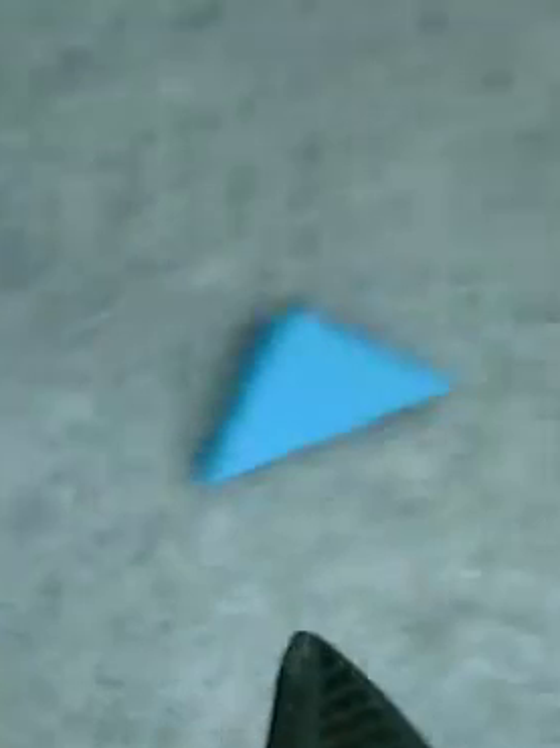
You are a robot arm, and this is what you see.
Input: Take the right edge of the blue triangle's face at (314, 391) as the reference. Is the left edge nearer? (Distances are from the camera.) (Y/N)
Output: Y
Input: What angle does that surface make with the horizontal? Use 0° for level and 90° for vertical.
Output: 2 degrees.
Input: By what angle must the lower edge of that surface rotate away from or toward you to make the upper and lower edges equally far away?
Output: Turn it toward me by 7 degrees.
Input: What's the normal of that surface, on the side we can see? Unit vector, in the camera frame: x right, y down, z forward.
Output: [0.23, 0.10, -0.97]
